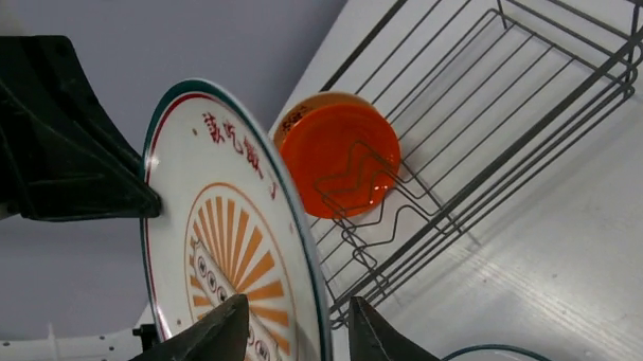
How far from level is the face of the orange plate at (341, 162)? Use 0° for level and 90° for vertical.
70°

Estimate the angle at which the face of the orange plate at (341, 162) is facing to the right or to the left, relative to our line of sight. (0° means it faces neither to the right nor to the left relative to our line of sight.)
to the right by 12°

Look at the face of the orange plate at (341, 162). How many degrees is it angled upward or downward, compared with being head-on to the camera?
downward by 22°

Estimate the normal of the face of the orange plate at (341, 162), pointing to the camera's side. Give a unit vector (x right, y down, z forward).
x=0.15, y=0.40, z=-0.90

